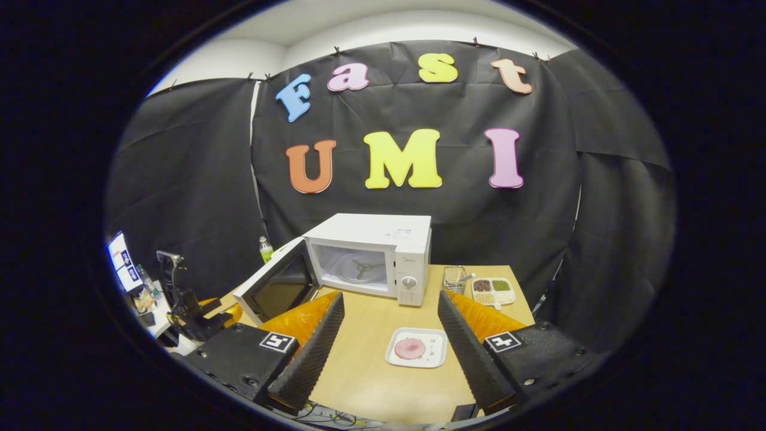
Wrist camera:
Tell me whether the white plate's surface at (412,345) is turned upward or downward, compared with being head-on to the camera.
Upward
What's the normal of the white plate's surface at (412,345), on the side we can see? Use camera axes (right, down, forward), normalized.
[-0.01, -0.94, -0.34]
